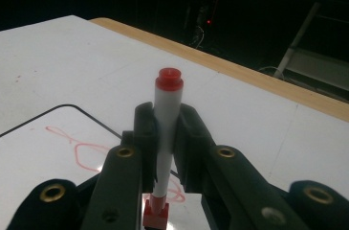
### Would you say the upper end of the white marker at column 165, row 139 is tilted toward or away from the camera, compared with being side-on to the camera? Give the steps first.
Ends: upper column 170, row 68; lower column 159, row 214
Axis, lower to upper (right, down, forward): (0.08, -0.89, -0.44)
Result: toward the camera

